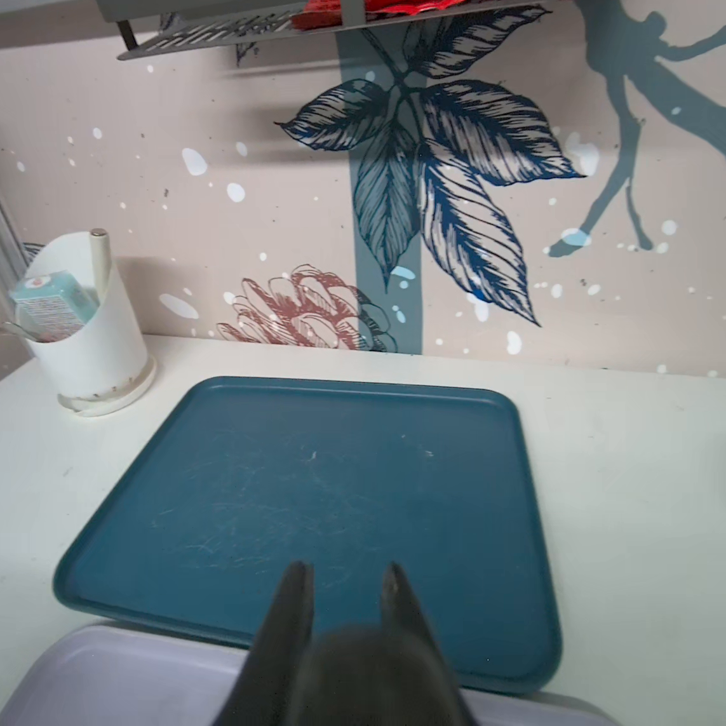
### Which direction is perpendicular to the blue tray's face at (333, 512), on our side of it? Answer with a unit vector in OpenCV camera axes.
x=-0.07, y=-0.82, z=-0.57

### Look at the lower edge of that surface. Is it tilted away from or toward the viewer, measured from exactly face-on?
Toward.

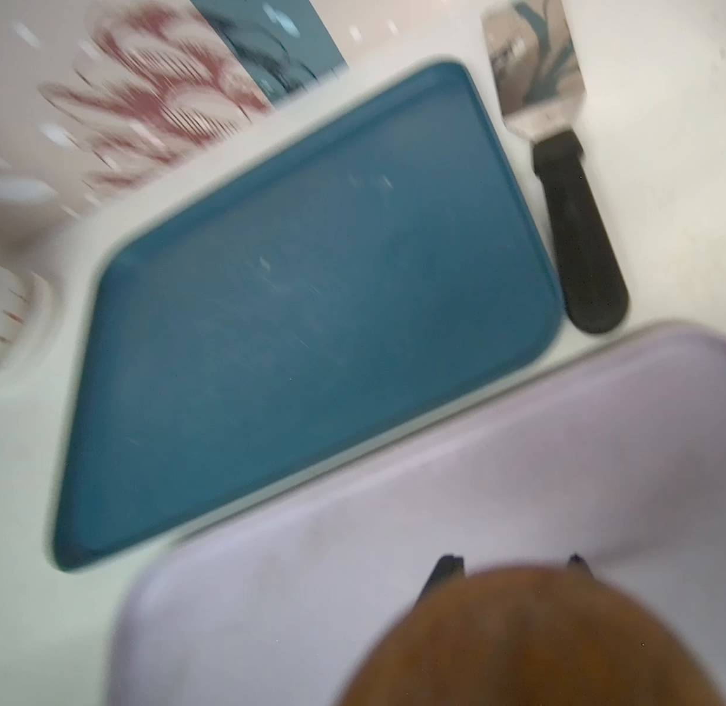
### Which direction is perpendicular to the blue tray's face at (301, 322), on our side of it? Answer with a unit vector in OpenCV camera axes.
x=-0.58, y=-0.34, z=-0.74

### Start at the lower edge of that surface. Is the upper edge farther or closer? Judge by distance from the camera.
Farther.

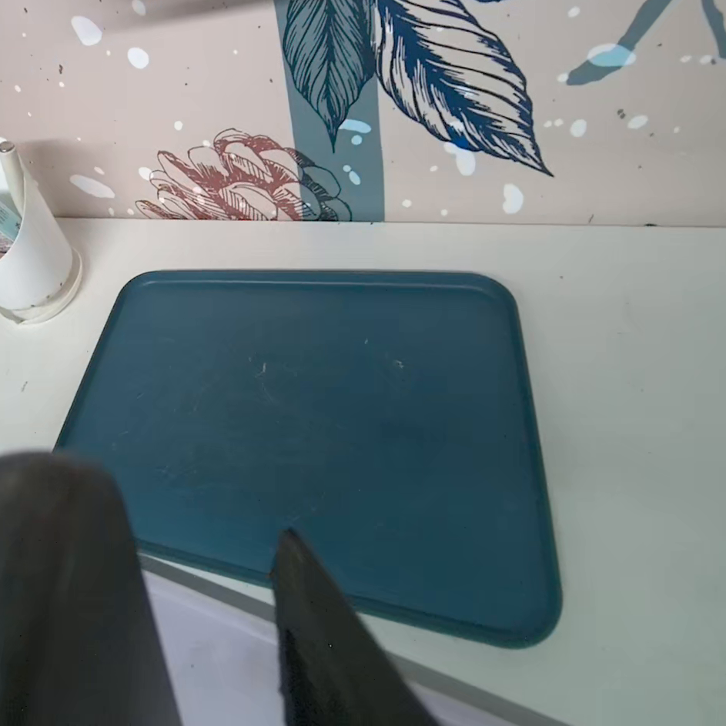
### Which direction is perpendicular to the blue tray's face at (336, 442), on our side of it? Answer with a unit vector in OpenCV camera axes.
x=-0.04, y=-0.55, z=-0.83

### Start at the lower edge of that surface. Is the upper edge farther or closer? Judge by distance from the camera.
Farther.

